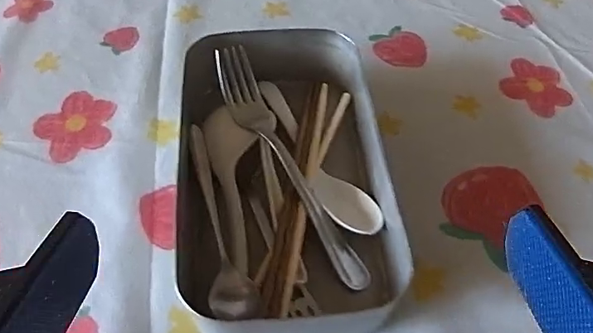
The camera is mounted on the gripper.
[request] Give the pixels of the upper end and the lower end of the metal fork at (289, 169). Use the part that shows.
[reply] (215, 49) and (365, 288)
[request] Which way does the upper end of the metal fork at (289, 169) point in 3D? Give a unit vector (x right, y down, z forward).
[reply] [-0.50, -0.79, 0.34]
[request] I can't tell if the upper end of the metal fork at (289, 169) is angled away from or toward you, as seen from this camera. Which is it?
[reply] away from me
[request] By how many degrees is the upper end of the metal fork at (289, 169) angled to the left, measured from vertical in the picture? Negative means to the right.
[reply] 32
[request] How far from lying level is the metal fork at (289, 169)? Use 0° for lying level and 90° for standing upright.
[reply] 9°
